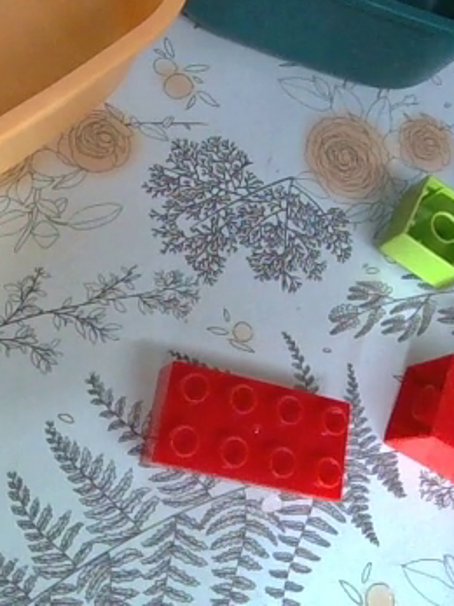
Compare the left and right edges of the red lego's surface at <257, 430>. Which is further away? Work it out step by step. Normal (right, down, forward): [0.29, -0.20, -0.94]
Result: right
